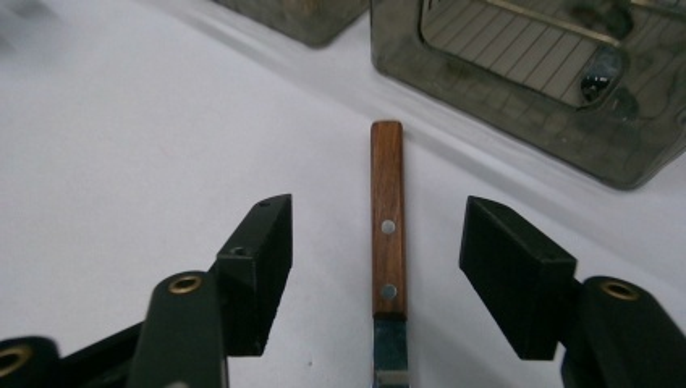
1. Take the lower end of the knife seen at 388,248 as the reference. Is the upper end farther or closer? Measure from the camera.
farther
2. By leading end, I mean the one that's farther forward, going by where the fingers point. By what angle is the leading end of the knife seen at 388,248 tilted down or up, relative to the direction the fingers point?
up by 45 degrees
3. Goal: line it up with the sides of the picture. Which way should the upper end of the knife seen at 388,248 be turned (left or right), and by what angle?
turn it right by 1 degree
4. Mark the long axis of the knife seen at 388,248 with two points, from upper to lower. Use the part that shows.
387,121 and 389,387
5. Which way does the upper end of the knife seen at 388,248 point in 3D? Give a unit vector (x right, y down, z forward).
[0.05, -0.88, 0.46]
